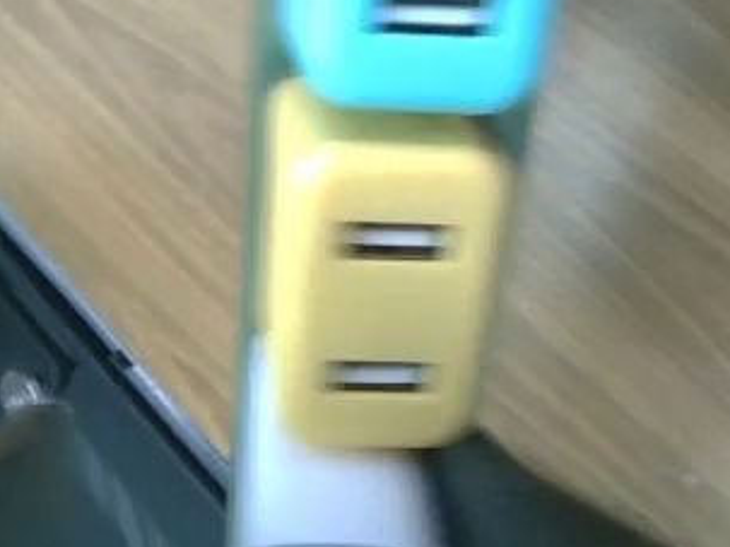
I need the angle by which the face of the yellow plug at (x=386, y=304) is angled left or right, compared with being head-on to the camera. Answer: right by 3 degrees
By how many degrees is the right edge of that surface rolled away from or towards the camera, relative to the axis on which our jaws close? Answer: towards by 3 degrees
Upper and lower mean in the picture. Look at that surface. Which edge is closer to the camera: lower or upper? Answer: upper
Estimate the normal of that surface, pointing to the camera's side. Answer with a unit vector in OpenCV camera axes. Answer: [0.03, 0.47, -0.88]
